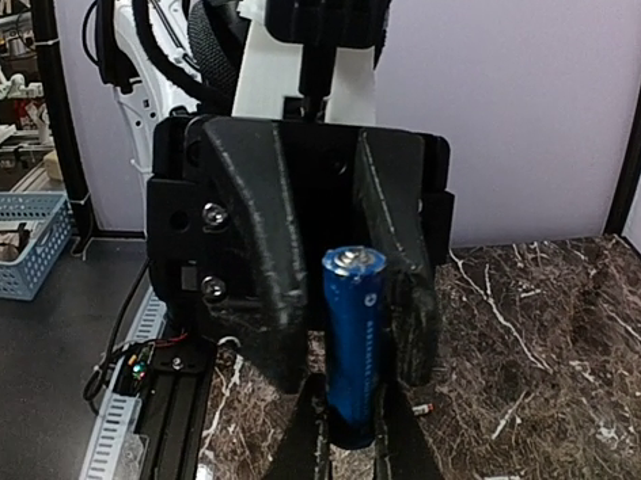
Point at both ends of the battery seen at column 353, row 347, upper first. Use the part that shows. column 354, row 247 and column 352, row 448
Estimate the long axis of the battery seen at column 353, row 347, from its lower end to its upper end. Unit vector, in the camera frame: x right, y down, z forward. [-0.01, -0.94, -0.34]
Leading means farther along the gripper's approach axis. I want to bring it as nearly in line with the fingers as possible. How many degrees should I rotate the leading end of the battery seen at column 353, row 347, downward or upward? Turn it 74 degrees downward
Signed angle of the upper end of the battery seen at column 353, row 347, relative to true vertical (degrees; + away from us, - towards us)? 15
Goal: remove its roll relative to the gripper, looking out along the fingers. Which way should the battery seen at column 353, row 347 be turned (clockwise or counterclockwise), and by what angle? Turn it 1 degree counterclockwise
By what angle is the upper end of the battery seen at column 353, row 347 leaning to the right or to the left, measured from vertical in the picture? 1 degree to the right
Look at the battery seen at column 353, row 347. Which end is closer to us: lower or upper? The upper end
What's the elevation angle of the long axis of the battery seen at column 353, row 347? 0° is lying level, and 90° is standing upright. 75 degrees
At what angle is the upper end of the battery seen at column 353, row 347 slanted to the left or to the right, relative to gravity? 2 degrees to the left
